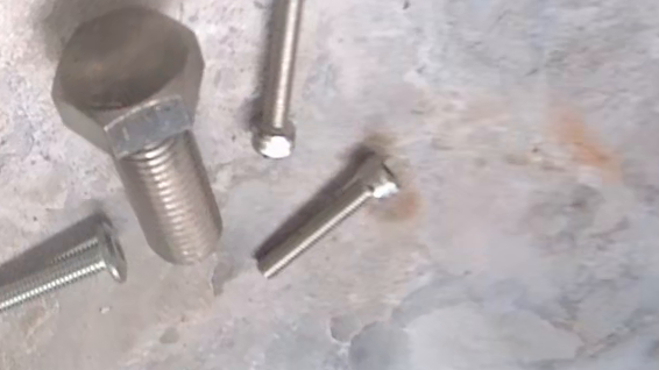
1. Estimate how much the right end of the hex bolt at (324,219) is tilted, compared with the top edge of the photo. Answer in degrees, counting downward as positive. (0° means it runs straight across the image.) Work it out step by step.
Ends: right (389,166); left (259,270)
Result: -38
